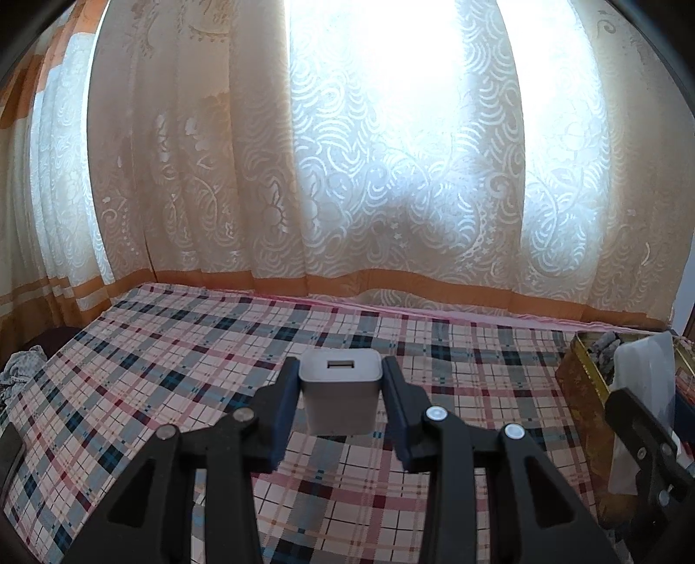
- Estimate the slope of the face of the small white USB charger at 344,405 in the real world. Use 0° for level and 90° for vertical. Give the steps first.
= Normal (right, down, forward): (0.02, 0.44, -0.90)
Up: (0.00, -0.90, -0.44)
Result: 90°
